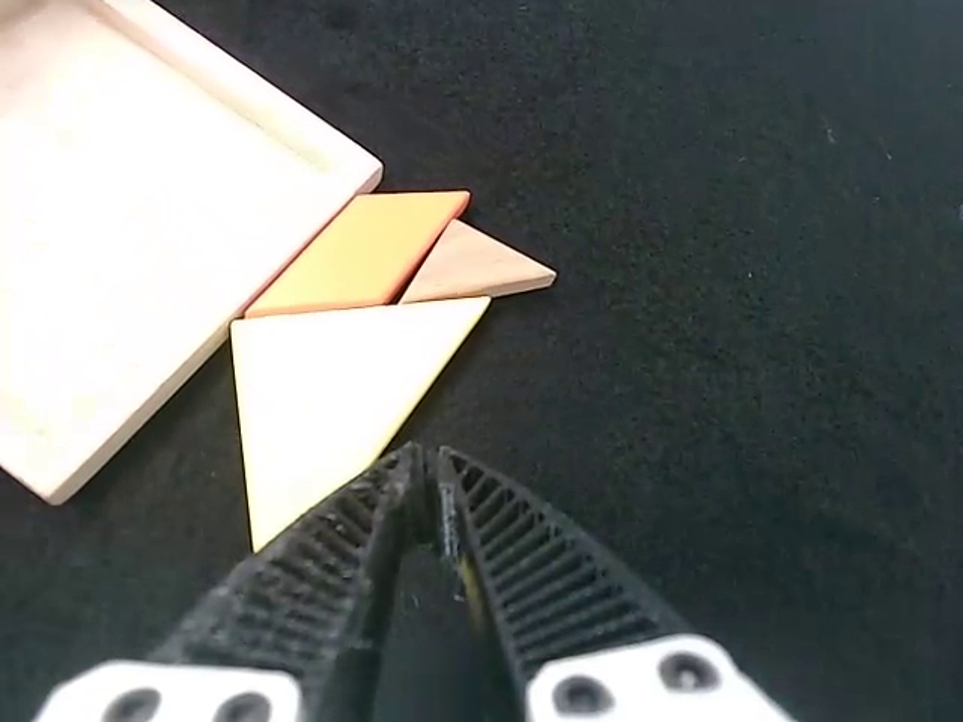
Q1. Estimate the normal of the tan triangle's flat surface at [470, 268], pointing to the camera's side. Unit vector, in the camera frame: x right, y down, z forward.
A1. [0.26, -0.35, -0.90]

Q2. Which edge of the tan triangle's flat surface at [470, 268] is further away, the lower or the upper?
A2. the upper edge

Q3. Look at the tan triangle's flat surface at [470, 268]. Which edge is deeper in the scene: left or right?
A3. the right edge

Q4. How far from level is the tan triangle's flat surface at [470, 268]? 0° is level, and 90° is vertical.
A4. 0 deg

